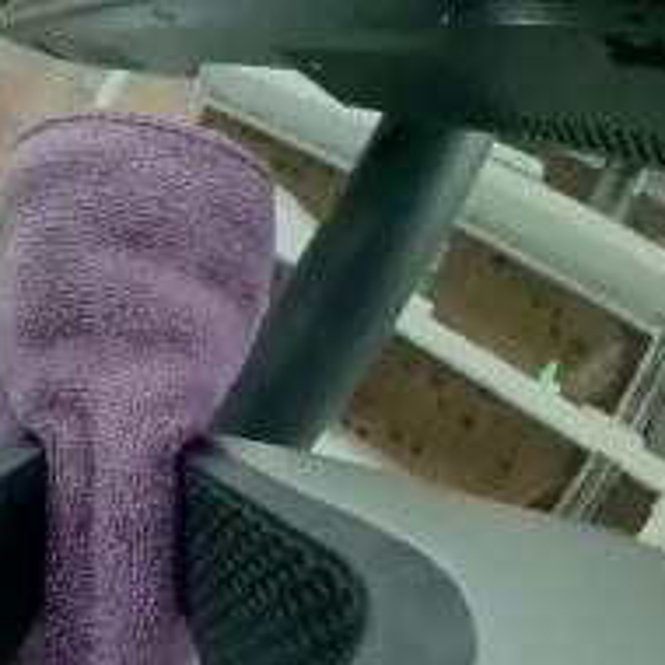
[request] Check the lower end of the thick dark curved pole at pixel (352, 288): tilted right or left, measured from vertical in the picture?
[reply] left
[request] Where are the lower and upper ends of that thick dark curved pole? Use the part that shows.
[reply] (249, 454) and (441, 113)
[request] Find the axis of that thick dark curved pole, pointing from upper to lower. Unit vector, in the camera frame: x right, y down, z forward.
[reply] x=-0.51, y=0.86, z=0.06
